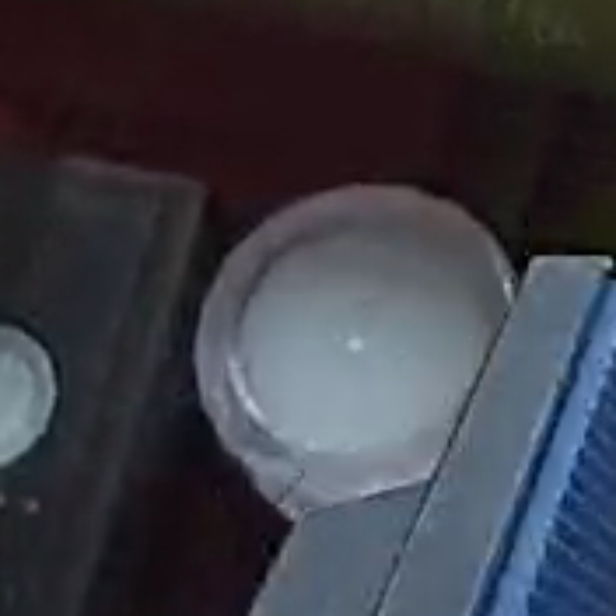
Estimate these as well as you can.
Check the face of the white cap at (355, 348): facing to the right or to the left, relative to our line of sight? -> left
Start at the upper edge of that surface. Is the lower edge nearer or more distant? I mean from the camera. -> nearer
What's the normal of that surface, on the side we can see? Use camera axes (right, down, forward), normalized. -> [-0.34, -0.43, -0.84]
